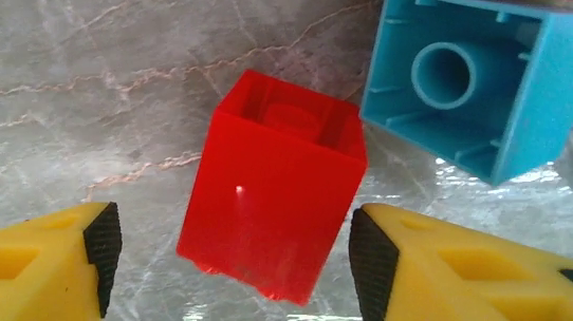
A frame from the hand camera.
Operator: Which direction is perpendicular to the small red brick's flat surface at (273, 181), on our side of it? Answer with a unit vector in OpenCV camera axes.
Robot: x=-0.18, y=0.43, z=-0.89
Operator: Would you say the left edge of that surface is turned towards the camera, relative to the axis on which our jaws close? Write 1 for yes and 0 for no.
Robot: 0
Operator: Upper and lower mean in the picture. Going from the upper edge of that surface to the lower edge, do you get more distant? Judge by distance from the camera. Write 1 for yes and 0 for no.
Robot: 1
